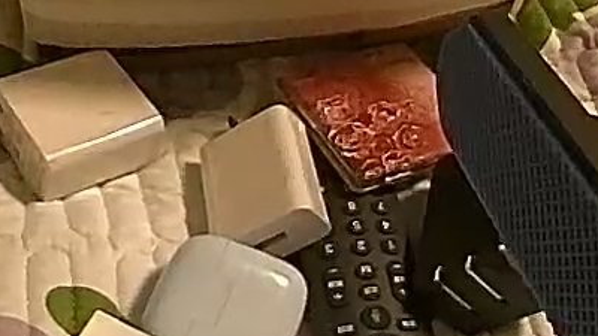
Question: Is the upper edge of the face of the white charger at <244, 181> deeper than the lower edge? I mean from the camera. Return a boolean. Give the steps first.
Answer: Normal (right, down, forward): (-0.51, -0.43, -0.75)
Result: True

